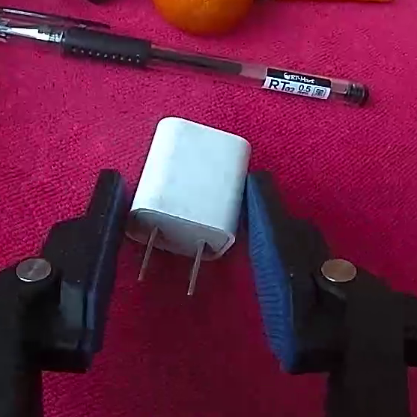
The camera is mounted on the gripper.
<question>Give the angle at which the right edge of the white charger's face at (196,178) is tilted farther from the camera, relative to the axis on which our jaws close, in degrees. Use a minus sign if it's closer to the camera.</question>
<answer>10</answer>
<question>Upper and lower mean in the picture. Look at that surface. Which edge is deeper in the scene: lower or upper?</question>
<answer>the upper edge</answer>
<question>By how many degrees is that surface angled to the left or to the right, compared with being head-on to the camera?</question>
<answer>to the right by 13°</answer>
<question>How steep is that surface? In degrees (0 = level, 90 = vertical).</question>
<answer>1°</answer>
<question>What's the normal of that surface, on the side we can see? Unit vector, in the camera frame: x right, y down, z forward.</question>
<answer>(0.23, -0.40, -0.89)</answer>
